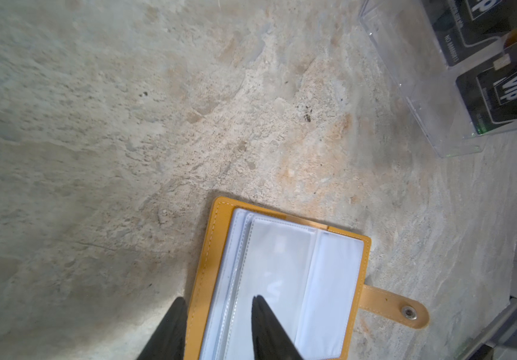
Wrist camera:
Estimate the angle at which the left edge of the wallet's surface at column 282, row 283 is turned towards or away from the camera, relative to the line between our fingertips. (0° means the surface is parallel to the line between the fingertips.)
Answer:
towards by 23 deg
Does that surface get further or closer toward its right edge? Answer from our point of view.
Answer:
further
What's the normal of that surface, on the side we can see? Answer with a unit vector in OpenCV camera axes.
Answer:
(0.55, 0.05, -0.83)
